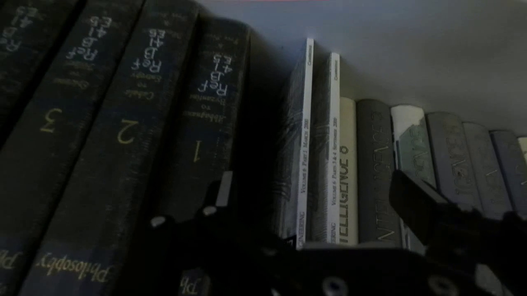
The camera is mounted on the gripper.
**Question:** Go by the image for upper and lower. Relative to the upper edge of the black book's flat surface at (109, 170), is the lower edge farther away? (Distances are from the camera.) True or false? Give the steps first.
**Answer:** Normal (right, down, forward): (0.09, -0.42, -0.90)
Result: False.

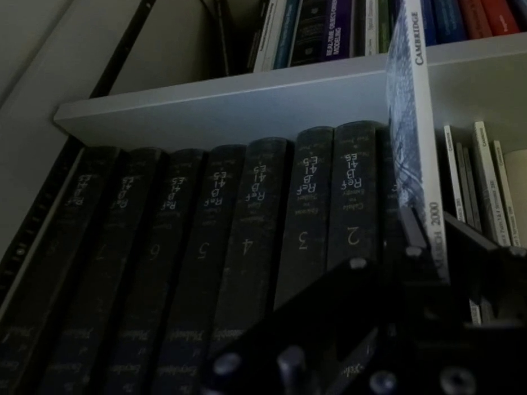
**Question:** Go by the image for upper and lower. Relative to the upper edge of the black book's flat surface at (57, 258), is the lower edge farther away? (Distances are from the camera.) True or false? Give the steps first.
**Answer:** Normal (right, down, forward): (-0.36, -0.50, -0.79)
Result: False.

